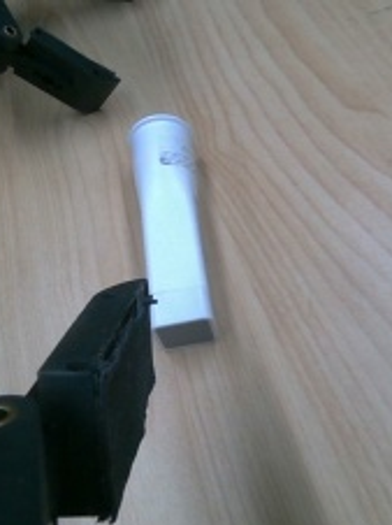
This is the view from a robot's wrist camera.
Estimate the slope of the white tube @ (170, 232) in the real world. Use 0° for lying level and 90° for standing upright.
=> 2°
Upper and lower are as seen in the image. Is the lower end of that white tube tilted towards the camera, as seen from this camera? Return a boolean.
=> True
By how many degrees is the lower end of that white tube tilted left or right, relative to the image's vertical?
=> Right by 7°
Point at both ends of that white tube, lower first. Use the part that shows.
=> (185, 345) and (156, 114)
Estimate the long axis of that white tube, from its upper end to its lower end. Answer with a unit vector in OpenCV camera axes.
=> [0.13, 0.84, -0.53]
